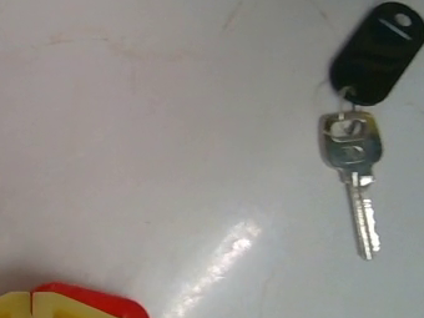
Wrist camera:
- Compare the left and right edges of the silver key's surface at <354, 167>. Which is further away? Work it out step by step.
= Normal (right, down, forward): [0.52, -0.05, -0.85]
Result: Right
